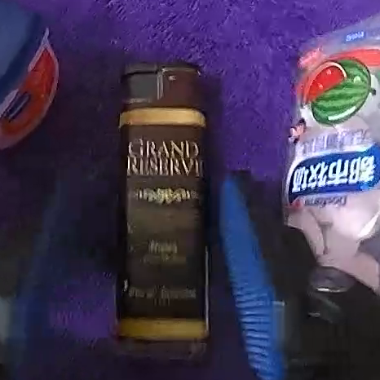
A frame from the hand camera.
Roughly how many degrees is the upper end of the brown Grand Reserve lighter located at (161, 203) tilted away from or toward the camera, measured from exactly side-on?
13 degrees away from the camera.
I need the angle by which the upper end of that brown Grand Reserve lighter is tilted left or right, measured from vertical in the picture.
1 degree left.
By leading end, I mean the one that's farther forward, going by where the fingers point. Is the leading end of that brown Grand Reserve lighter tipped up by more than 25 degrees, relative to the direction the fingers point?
Yep.
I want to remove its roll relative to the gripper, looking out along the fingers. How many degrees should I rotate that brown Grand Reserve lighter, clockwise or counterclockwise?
Turn it 1 degree clockwise.
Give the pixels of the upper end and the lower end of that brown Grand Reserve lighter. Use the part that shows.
(157, 62) and (163, 343)
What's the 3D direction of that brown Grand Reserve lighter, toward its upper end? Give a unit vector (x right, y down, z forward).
x=-0.04, y=-0.97, z=0.23
